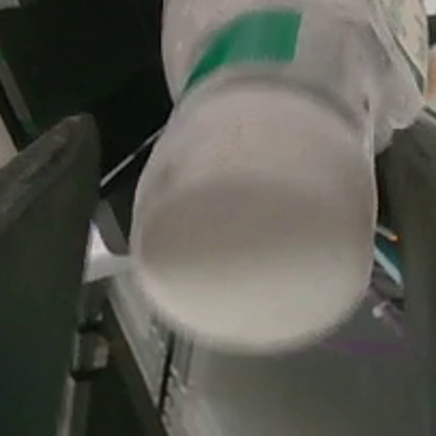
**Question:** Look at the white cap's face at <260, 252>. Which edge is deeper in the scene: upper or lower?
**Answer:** Lower

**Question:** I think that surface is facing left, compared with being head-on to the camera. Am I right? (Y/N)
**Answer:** Y

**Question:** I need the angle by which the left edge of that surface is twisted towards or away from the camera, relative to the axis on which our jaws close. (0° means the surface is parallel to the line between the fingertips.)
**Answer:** Away by 9 degrees

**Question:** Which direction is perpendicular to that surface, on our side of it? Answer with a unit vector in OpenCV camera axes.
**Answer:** (-0.19, 0.32, -0.93)

